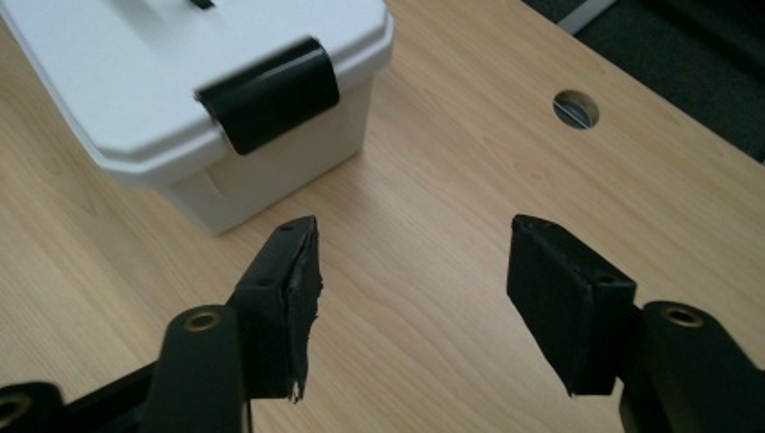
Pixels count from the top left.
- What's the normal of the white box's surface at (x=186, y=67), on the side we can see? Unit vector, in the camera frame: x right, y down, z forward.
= (0.09, -0.37, -0.93)
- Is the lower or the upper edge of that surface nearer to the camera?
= the lower edge
